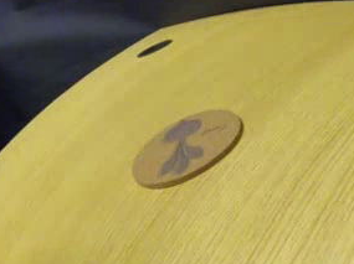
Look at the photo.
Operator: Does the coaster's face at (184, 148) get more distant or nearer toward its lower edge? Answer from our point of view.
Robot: Nearer.
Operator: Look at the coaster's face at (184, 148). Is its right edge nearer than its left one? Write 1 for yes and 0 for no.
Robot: 1
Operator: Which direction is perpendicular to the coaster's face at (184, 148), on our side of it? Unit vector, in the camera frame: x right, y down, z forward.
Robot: x=-0.45, y=-0.77, z=-0.46
